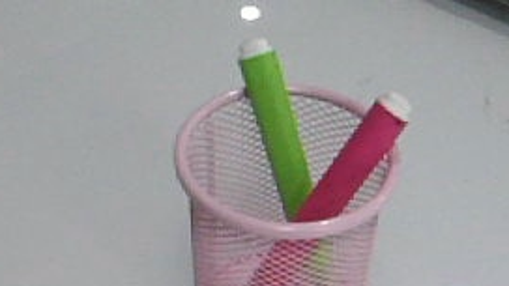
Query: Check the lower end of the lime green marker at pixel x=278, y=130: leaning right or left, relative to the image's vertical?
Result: Right.
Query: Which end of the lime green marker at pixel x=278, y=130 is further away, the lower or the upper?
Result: Lower.
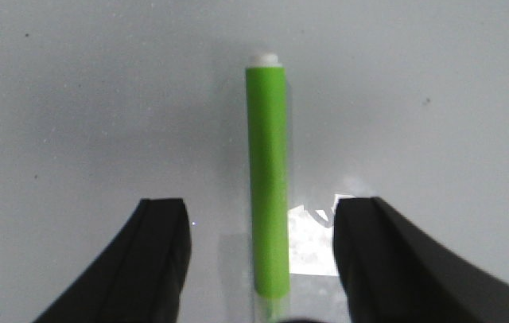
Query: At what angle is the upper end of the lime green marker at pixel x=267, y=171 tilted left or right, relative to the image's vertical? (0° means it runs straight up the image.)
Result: Left by 2°.
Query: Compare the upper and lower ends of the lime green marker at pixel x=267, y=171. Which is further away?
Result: Lower.
